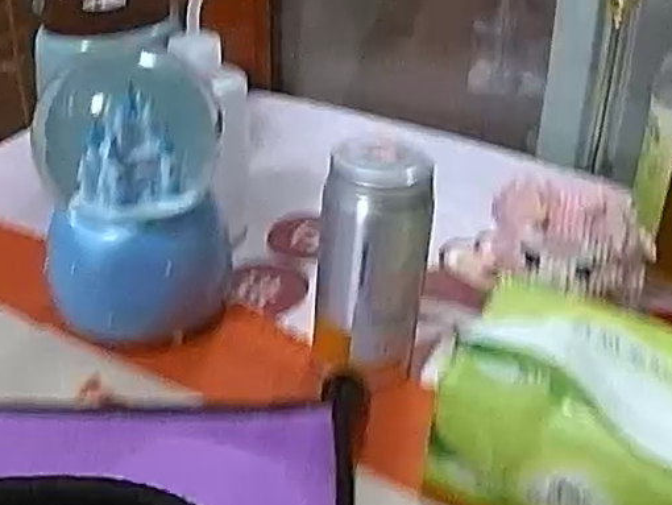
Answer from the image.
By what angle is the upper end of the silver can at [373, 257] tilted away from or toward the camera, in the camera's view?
24 degrees toward the camera
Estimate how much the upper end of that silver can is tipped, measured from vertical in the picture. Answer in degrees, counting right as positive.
6
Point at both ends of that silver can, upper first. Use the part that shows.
[384, 137] and [360, 378]
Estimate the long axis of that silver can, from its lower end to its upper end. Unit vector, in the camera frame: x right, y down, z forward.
[0.07, -0.92, -0.39]
